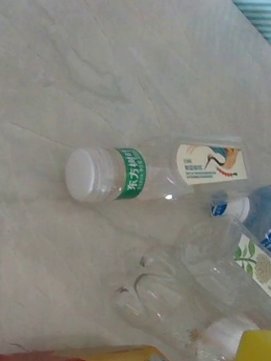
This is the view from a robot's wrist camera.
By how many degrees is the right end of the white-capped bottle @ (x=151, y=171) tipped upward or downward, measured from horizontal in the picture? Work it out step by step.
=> Ends: right (x=246, y=161); left (x=66, y=180)
Result: Up by 6 degrees.
